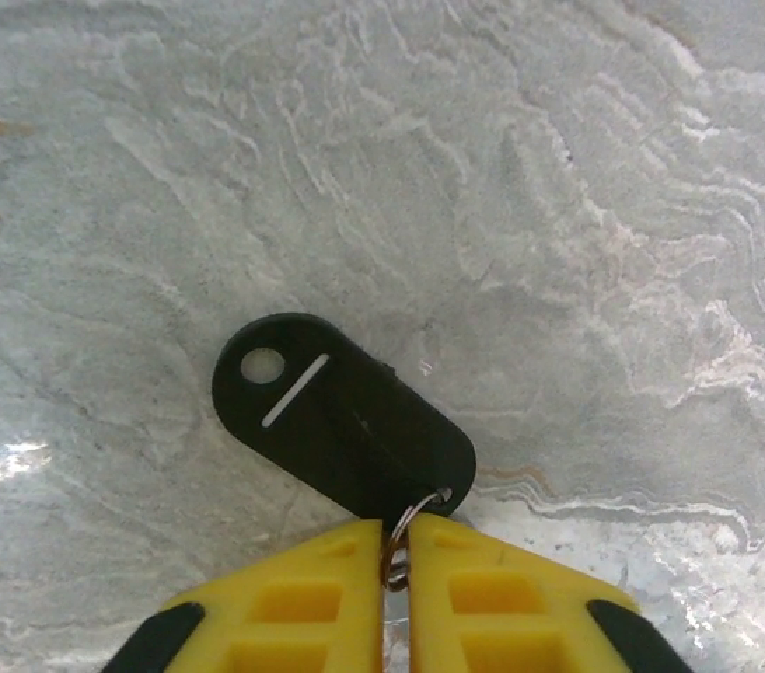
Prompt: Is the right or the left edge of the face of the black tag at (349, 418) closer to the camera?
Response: The left edge.

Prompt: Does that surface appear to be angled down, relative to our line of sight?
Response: Yes.

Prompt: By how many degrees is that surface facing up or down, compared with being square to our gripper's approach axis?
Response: 7 degrees up.

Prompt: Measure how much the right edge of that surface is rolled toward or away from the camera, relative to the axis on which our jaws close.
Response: 17 degrees away from the camera.

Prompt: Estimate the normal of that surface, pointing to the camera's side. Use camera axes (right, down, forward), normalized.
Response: x=0.28, y=0.29, z=-0.91

